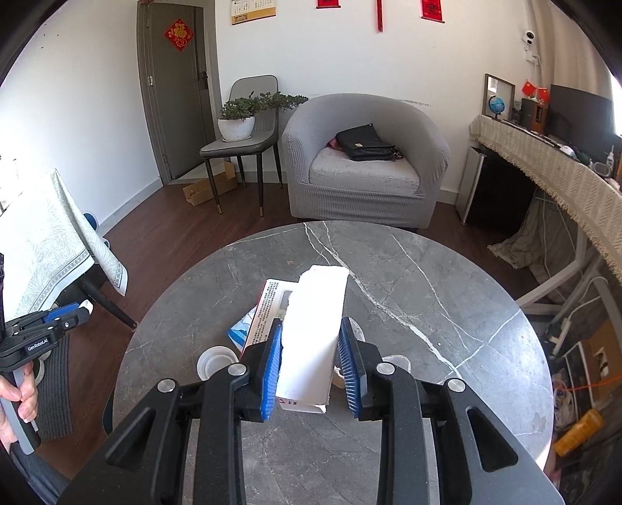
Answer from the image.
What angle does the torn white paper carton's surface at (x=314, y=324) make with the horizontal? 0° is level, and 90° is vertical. 11°.
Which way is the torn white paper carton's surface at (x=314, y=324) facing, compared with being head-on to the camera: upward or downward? Up.
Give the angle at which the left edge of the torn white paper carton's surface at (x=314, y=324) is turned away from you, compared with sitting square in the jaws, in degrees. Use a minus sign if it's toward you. 0
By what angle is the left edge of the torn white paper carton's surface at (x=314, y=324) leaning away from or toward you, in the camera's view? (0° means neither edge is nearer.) Toward by 2°.
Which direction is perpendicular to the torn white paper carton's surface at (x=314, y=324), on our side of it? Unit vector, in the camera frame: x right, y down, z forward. x=0.01, y=-0.64, z=-0.77
